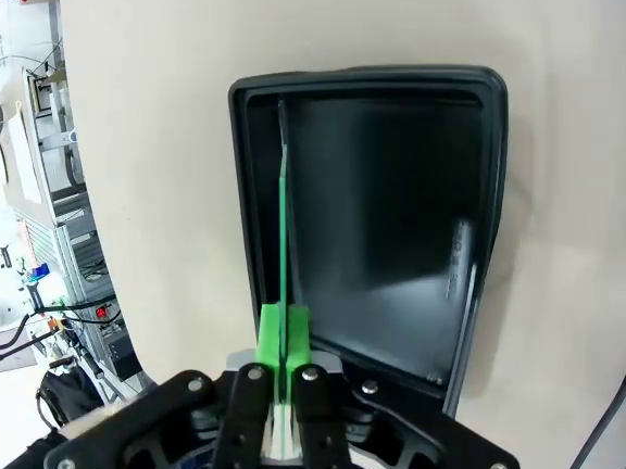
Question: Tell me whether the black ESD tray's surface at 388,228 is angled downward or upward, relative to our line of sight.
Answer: Downward

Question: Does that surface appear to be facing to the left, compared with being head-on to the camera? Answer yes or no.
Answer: Yes

